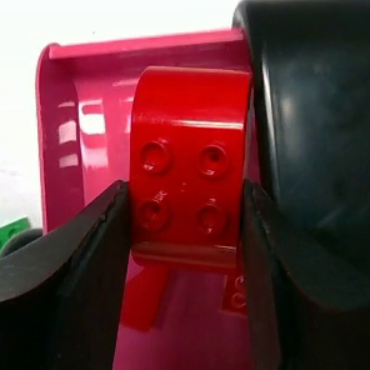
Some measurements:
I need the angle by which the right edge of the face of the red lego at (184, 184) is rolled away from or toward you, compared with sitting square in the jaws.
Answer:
Toward by 4 degrees.
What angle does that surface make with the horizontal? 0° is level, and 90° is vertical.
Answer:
10 degrees.
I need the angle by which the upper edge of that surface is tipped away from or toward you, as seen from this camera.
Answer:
Toward by 8 degrees.
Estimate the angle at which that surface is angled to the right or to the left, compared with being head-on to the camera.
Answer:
Left by 7 degrees.
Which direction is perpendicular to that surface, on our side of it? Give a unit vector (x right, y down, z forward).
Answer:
[-0.12, 0.14, -0.98]
